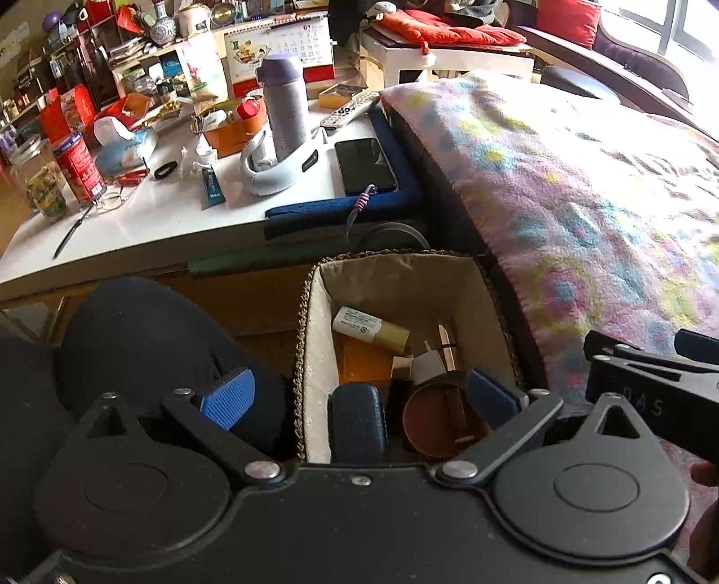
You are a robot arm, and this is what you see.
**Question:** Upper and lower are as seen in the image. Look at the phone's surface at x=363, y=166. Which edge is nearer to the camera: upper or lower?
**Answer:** Lower.

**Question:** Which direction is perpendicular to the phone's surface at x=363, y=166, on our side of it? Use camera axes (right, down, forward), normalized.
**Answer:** x=-0.02, y=-0.60, z=-0.80

